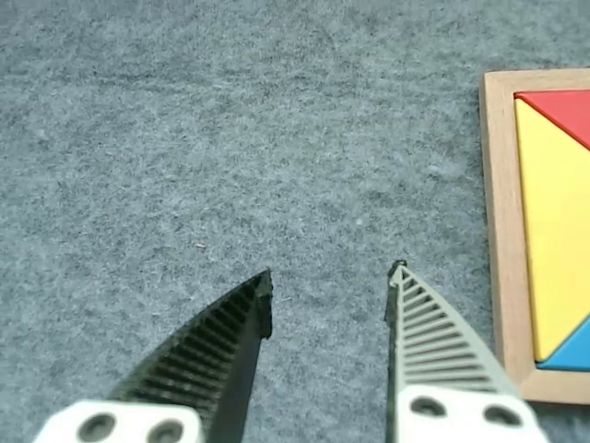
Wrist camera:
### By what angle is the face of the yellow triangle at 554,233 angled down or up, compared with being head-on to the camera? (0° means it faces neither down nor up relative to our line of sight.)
13° up

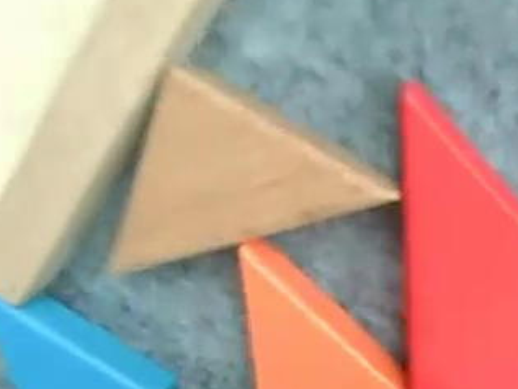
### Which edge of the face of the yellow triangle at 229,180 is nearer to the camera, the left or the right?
Right

